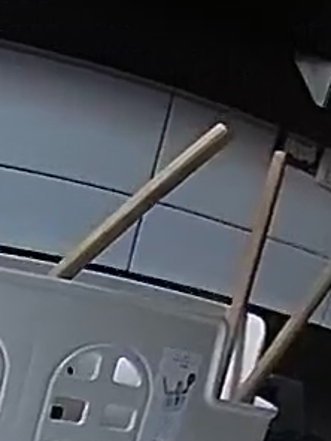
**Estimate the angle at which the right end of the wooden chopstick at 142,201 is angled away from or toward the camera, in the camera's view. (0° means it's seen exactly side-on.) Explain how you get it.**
Ends: right 229,127; left 56,278
Axis, left to right (right, down, forward): x=0.73, y=-0.69, z=-0.03
Result: 2° toward the camera

